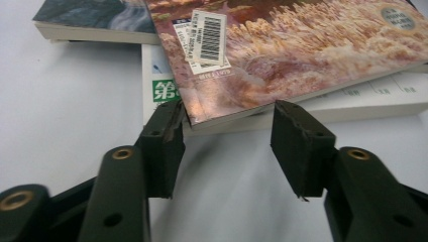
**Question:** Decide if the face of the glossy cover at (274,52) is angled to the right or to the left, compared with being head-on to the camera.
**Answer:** right

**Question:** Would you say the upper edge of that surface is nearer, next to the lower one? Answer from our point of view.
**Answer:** no

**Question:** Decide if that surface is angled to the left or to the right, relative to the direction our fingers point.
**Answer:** right

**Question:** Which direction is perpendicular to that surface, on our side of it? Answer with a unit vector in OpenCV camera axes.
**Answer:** x=0.13, y=-0.43, z=-0.90

